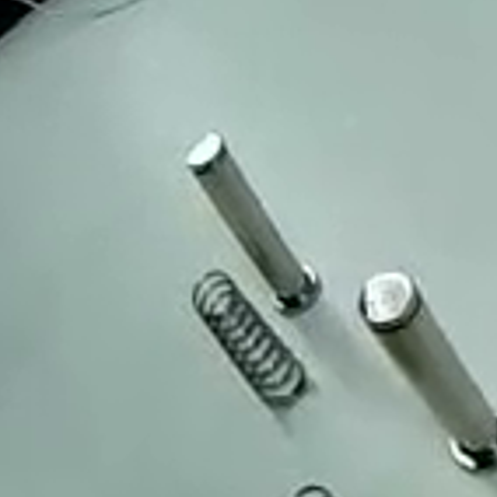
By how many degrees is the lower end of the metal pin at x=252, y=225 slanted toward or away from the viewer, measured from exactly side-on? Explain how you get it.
Ends: lower x=309, y=306; upper x=199, y=141
Axis, upper to lower (right, down, forward): (0.50, 0.64, 0.59)
Result: away by 36 degrees
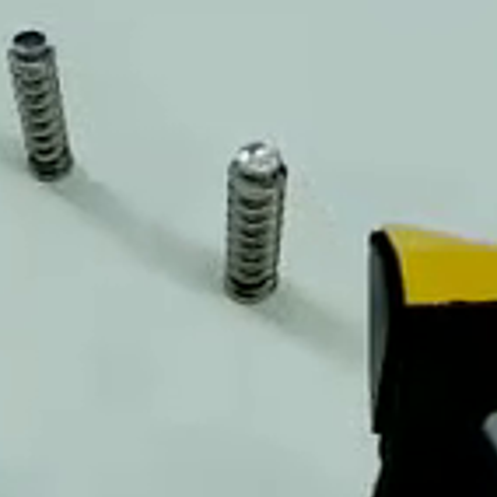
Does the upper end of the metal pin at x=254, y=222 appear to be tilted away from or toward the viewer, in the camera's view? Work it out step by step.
Ends: upper x=260, y=141; lower x=248, y=302
Axis, lower to upper (right, down, forward): (0.04, -0.63, -0.78)
Result: toward
